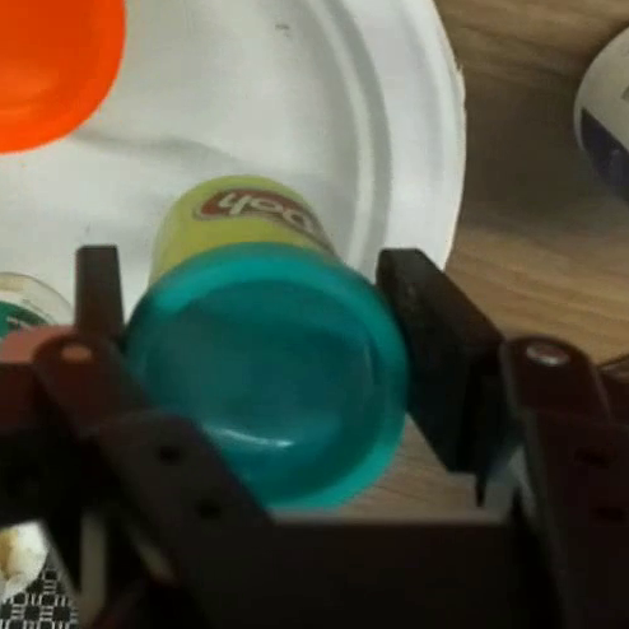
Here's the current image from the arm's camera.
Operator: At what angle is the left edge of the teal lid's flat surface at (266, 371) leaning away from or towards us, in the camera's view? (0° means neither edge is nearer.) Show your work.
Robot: Normal (right, down, forward): [0.13, 0.35, -0.93]
Result: 5 degrees towards
